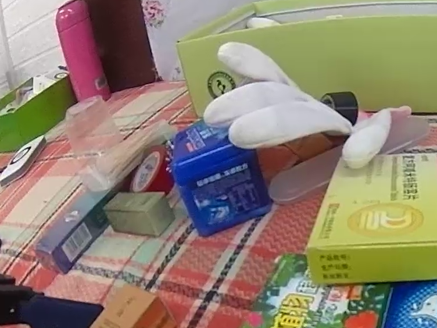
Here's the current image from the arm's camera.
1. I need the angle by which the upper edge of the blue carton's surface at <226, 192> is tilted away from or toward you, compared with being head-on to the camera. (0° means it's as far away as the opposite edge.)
toward by 30°
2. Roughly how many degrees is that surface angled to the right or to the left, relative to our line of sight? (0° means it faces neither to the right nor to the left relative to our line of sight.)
right by 6°
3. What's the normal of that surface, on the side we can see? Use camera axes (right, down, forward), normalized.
[0.06, 0.44, -0.90]
